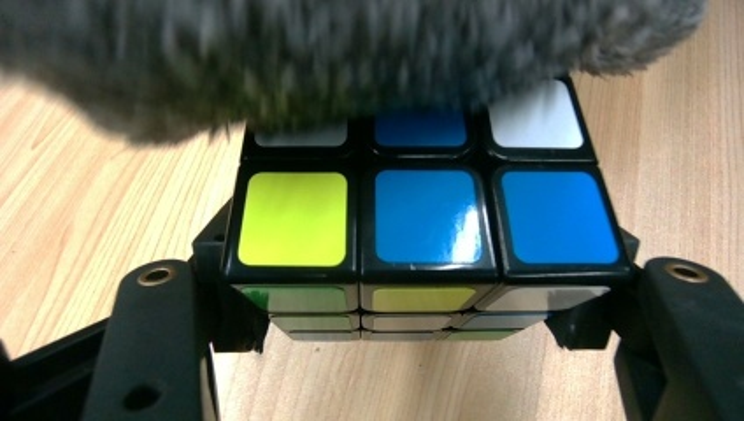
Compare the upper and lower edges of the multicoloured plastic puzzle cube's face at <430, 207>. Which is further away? upper
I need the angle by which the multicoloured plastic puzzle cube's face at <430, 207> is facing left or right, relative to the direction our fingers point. 0 degrees
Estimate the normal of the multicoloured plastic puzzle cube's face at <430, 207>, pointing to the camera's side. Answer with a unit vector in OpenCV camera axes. (0.01, -0.36, -0.93)
